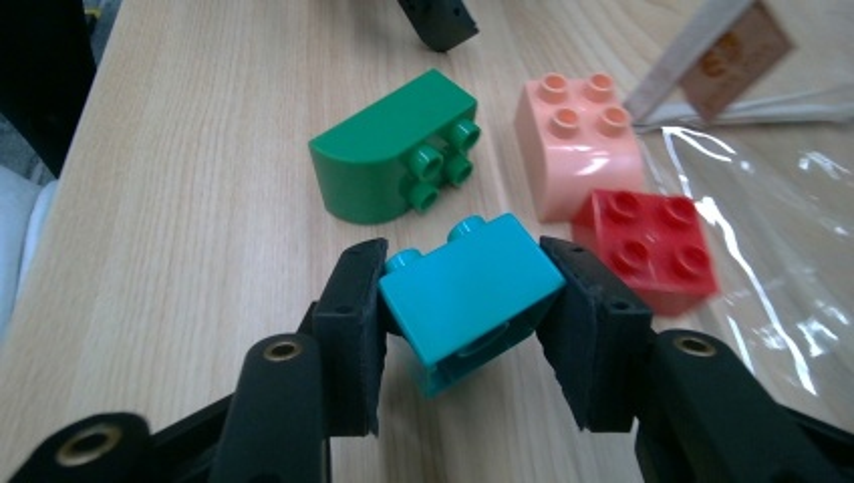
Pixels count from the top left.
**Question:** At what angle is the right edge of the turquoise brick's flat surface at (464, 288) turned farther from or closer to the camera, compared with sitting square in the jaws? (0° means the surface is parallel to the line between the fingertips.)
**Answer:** 0°.

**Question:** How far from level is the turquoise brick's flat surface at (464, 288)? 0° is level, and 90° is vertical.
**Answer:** 2°.

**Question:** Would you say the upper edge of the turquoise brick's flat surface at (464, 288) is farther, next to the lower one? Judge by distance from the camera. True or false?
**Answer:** True.

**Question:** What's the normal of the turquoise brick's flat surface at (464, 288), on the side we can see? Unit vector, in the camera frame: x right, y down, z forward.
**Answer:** [0.01, -0.49, -0.87]

